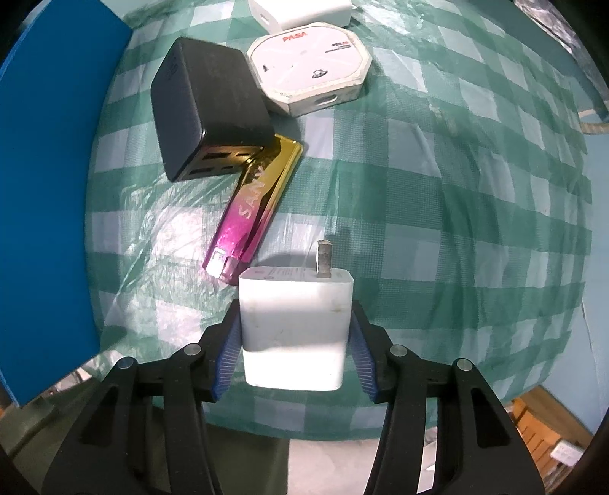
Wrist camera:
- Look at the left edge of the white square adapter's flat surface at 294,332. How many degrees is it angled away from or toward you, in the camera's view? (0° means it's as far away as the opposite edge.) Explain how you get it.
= Normal (right, down, forward): (-0.04, 0.09, -1.00)
Result: 6° away from me
